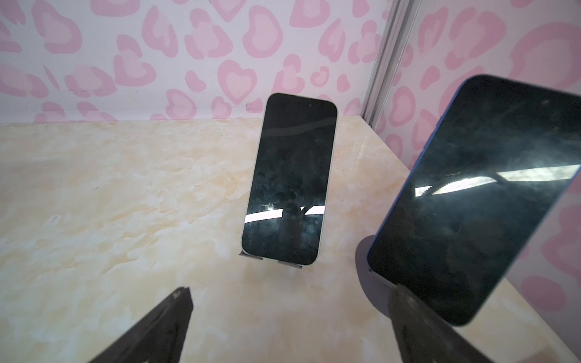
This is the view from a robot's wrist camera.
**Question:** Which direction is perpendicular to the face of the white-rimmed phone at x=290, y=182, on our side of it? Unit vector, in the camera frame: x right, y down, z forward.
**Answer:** (-0.01, -0.11, -0.99)

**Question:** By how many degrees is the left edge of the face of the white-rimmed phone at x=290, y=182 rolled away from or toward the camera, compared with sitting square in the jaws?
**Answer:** Away from the camera by 2 degrees

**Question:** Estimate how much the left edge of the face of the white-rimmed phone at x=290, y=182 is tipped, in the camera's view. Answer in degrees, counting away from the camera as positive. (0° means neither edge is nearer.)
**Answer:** 1

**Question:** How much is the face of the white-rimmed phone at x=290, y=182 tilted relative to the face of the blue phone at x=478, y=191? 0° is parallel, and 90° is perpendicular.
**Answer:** 29 degrees

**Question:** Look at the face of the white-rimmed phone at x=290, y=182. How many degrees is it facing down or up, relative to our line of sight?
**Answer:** Up by 6 degrees

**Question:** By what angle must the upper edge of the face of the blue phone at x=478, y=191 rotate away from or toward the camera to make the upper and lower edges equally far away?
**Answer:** Turn it away from the camera by 6 degrees

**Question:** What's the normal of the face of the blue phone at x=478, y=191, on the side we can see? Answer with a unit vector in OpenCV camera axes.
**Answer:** (-0.46, 0.06, -0.88)

